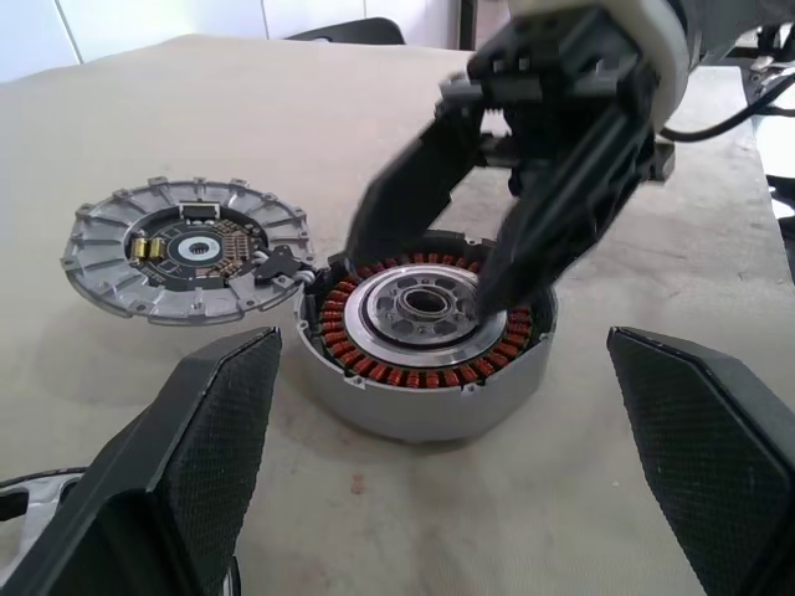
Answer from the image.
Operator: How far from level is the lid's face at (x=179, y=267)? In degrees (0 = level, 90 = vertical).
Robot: 14°
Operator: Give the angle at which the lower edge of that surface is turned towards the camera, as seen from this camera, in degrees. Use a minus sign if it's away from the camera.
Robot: 46
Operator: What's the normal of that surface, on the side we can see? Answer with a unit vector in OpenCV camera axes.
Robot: [0.20, -0.68, -0.71]
